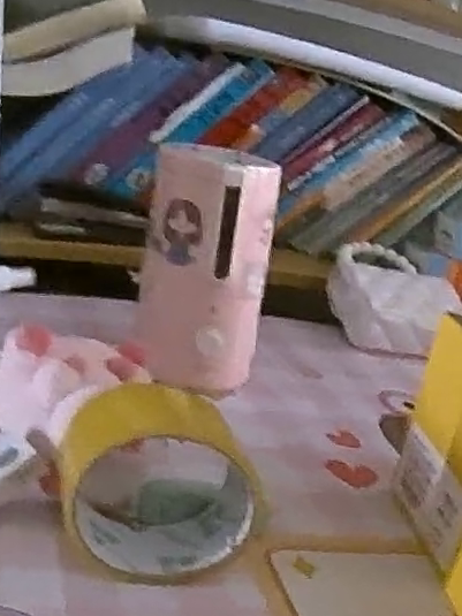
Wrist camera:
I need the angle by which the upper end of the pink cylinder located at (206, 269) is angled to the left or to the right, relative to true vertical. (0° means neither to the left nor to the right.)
0°
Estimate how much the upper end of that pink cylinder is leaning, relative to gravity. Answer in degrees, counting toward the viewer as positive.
-1
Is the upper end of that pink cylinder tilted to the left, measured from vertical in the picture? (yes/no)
no
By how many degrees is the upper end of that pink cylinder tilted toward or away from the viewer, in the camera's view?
toward by 15°
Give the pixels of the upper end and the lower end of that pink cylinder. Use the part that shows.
(225, 149) and (185, 390)
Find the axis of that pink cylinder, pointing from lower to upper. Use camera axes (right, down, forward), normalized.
x=0.19, y=-0.94, z=-0.28
